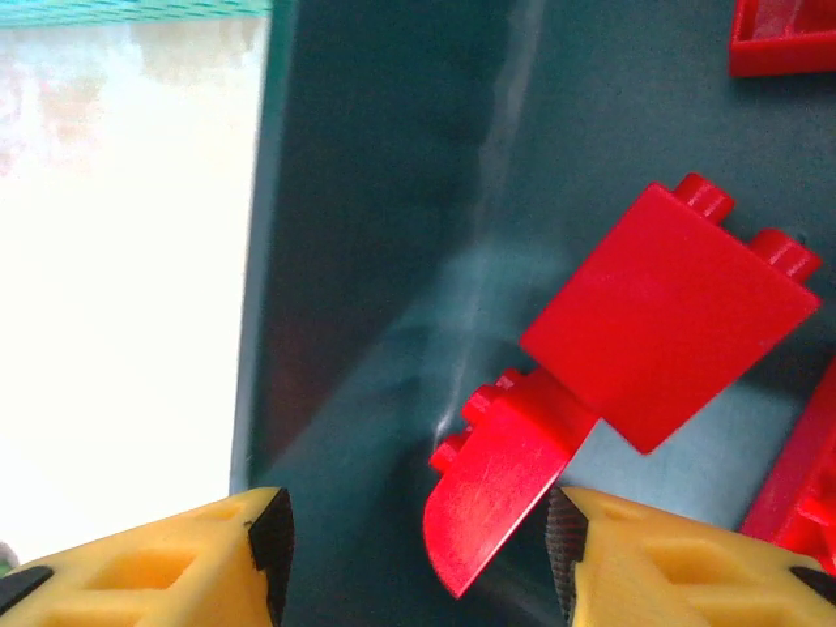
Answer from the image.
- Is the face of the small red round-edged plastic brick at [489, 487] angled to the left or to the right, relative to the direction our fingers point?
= To the left
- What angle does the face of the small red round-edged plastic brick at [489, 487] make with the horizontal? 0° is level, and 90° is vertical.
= 4°
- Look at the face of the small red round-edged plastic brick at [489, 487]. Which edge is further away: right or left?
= The left edge
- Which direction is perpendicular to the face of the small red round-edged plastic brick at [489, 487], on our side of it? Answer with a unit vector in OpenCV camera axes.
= [-0.54, 0.07, -0.84]
